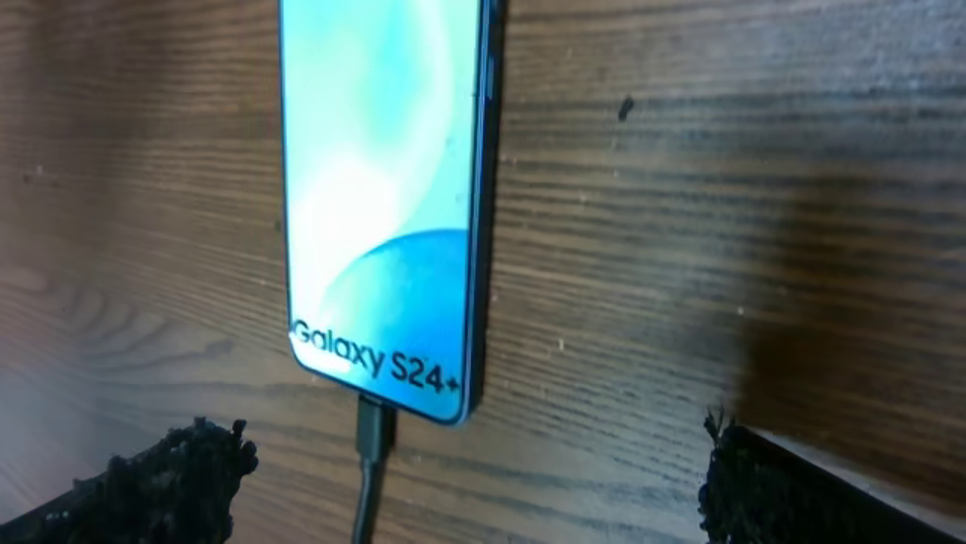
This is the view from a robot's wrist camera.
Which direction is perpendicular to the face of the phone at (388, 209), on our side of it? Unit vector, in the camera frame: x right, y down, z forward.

x=-0.50, y=0.15, z=-0.85

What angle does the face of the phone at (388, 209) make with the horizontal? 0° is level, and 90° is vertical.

1 degree

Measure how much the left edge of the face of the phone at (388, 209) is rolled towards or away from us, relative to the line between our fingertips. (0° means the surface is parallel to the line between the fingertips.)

away by 30 degrees

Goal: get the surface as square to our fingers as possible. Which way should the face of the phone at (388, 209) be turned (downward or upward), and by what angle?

turn it down by 14 degrees

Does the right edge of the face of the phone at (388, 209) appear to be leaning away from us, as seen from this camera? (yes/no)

no

